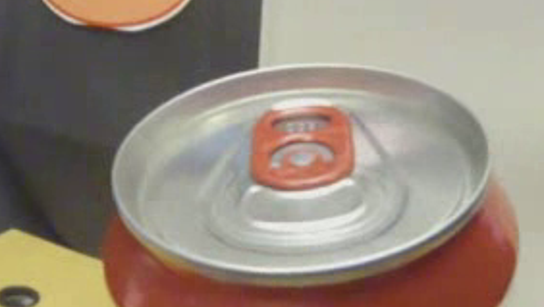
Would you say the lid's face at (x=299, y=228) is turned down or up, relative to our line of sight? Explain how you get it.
Normal (right, down, forward): x=-0.11, y=-0.72, z=-0.69
Result: up
